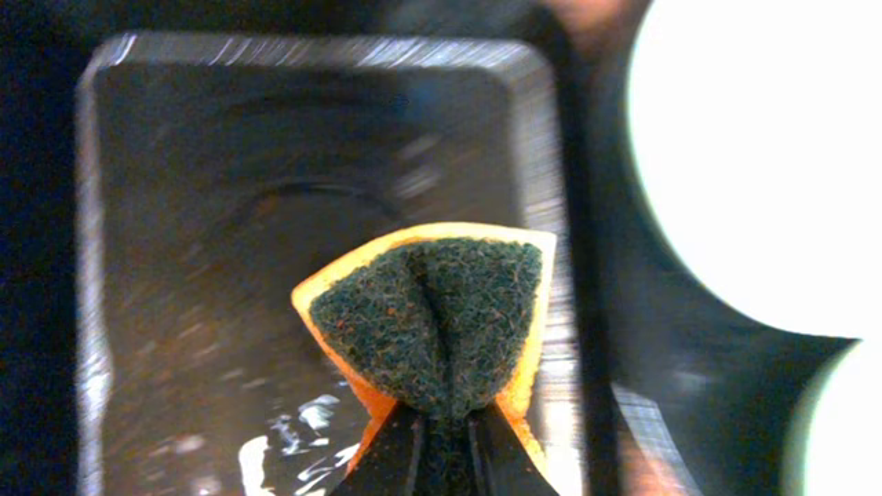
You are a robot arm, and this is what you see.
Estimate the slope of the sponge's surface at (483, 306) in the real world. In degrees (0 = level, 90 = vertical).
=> 13 degrees
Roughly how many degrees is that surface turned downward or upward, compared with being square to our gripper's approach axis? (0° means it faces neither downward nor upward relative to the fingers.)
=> 39 degrees up
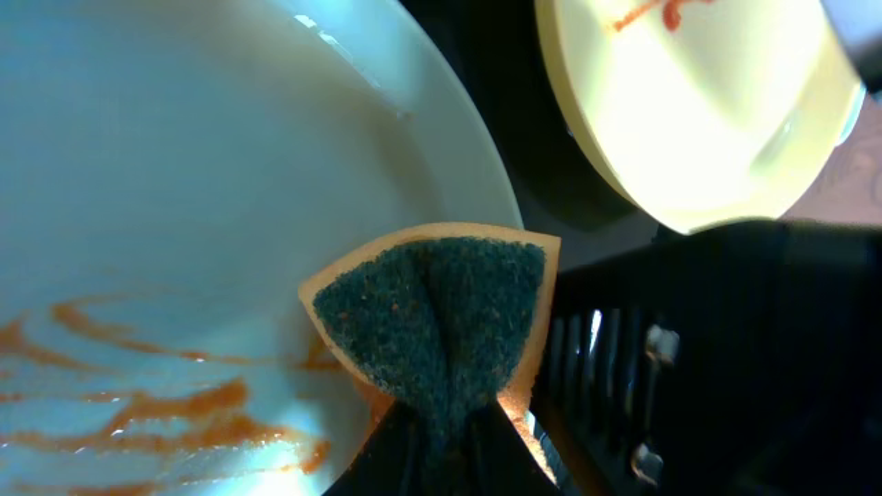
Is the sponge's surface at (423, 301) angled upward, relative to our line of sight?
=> yes
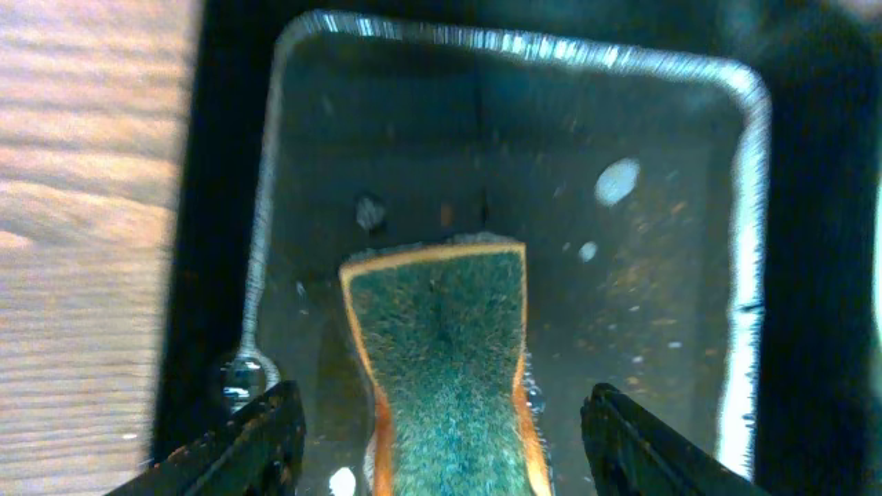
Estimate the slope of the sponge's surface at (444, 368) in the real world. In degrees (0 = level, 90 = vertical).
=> 1 degree
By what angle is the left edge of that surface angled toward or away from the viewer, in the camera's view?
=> 4 degrees toward
